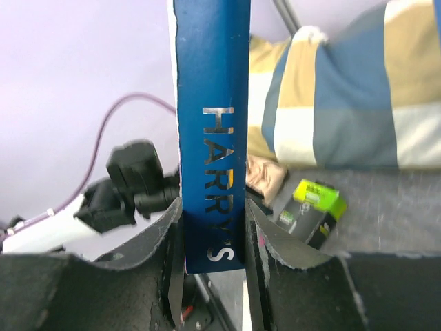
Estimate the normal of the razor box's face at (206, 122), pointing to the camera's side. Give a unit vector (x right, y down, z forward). [0.04, 0.31, -0.95]
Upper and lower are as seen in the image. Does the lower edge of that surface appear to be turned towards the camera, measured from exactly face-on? no
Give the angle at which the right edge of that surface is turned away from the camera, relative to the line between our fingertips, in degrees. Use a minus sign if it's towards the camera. 2
